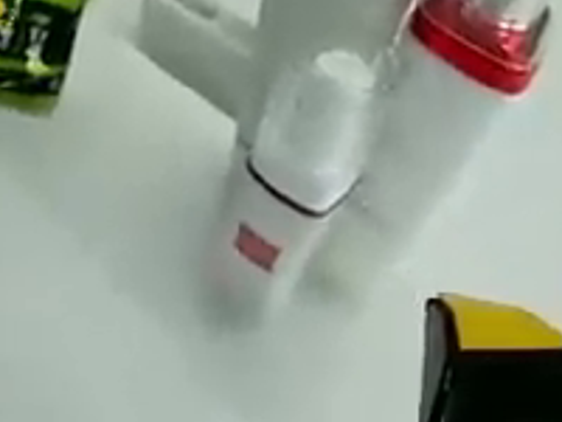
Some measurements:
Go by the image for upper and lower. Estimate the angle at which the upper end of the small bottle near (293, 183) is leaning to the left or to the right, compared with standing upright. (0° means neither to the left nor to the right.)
to the left by 1 deg
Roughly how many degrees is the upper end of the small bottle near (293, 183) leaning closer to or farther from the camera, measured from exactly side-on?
closer to the camera by 49 deg
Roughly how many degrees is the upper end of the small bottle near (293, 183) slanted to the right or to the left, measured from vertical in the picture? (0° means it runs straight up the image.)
to the right by 21 deg
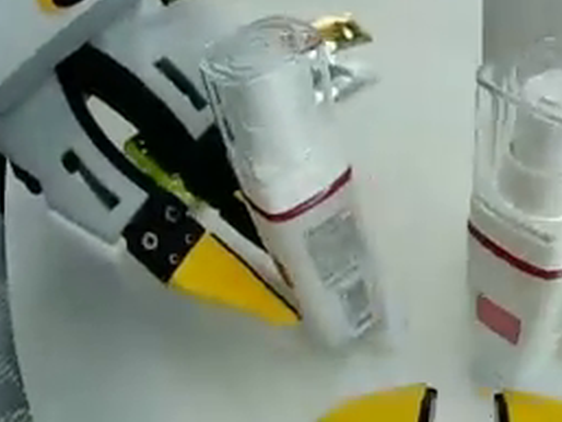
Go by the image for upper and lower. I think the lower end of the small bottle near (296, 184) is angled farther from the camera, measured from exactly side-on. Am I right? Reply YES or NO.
YES
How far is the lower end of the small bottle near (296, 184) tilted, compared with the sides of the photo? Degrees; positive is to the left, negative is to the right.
-20
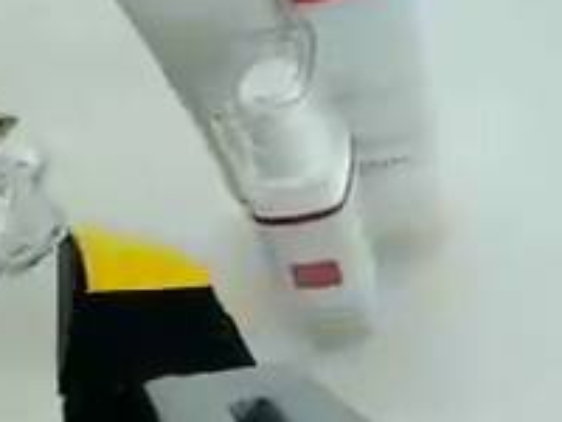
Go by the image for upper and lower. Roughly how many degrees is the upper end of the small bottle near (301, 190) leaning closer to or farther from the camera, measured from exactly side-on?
closer to the camera by 47 deg
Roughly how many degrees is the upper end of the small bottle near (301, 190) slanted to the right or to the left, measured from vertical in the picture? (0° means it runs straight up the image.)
to the left by 16 deg
